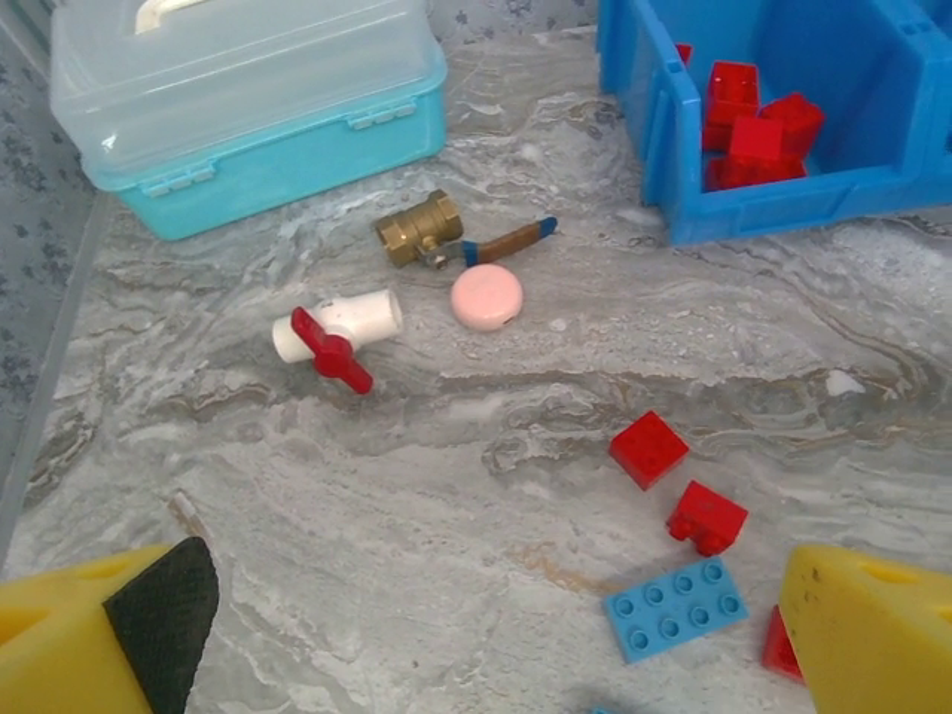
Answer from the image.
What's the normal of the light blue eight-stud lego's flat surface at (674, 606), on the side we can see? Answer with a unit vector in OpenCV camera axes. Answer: [-0.09, -0.49, -0.87]
